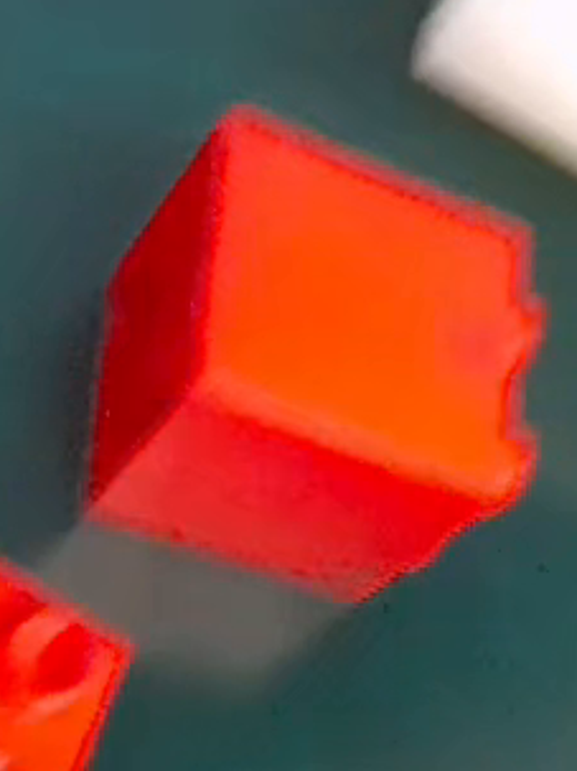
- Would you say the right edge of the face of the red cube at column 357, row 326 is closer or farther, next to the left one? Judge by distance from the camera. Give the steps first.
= Normal (right, down, forward): x=0.47, y=-0.40, z=-0.79
Result: farther
